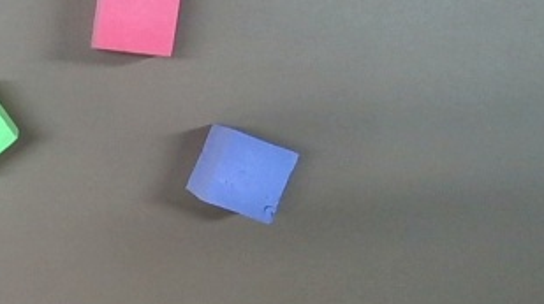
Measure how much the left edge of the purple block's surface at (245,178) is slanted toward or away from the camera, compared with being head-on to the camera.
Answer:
17° toward
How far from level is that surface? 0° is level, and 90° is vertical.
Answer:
1°
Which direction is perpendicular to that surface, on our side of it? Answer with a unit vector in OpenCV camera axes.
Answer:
[0.32, 0.12, -0.94]
